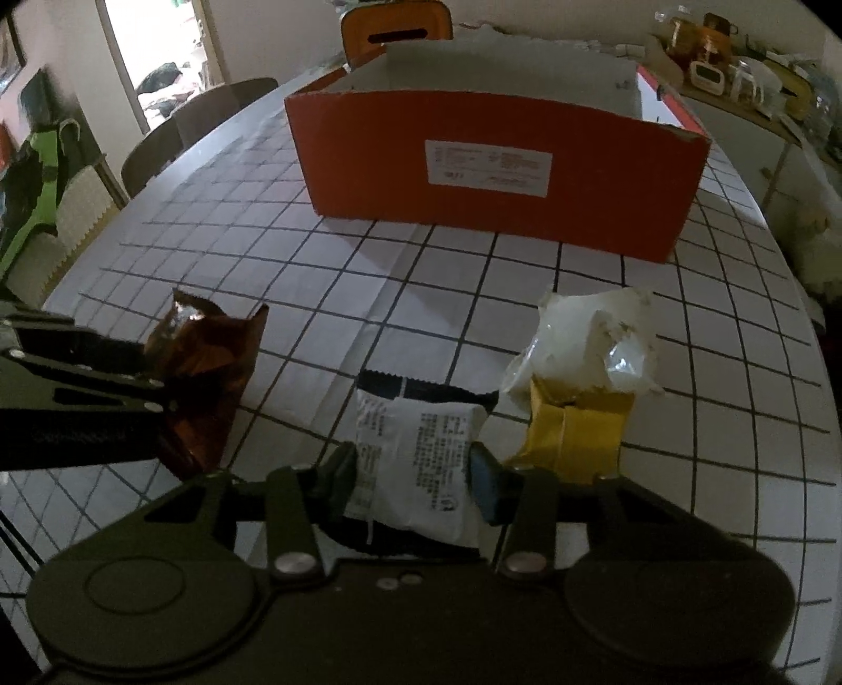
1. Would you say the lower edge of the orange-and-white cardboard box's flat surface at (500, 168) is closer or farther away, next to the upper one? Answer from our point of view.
Farther away
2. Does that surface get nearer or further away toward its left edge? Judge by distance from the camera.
Further away
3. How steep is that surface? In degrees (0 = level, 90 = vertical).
86 deg
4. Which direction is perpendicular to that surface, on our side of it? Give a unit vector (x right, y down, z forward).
[-0.27, 0.82, -0.50]
